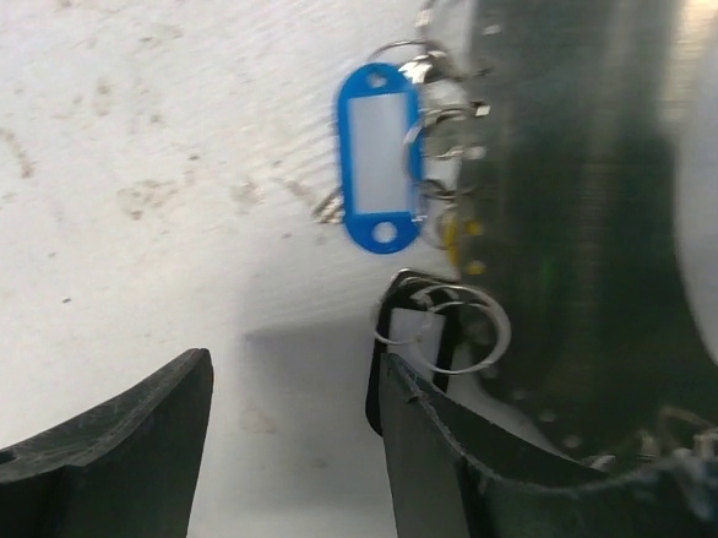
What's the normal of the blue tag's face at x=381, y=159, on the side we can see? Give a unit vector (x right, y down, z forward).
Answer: x=-0.21, y=0.19, z=-0.96
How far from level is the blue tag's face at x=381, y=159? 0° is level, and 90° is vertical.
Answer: 1°
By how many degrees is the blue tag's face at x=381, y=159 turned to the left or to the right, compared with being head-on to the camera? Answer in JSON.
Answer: {"direction": "left", "degrees": 10}
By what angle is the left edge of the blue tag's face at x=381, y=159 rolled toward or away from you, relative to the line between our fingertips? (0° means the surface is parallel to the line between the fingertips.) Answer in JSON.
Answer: {"direction": "away", "degrees": 16}
